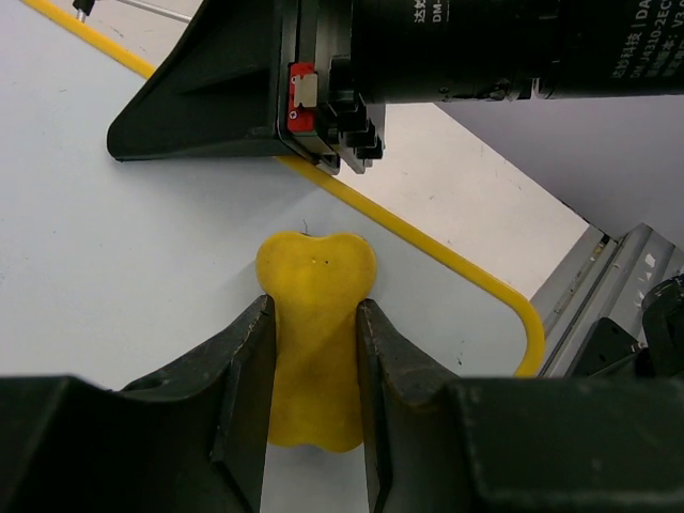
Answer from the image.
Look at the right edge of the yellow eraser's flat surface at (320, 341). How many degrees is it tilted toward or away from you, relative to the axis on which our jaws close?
3° toward
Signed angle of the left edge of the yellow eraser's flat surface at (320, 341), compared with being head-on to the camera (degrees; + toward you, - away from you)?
-5
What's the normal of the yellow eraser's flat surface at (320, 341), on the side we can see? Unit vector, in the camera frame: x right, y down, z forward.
[-0.04, -0.04, -1.00]
